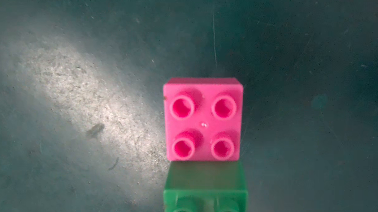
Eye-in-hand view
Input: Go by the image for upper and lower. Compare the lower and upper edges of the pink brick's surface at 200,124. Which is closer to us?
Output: the upper edge
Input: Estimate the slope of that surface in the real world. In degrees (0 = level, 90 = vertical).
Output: 4 degrees
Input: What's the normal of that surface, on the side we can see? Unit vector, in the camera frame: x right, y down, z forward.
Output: x=-0.03, y=0.17, z=-0.99
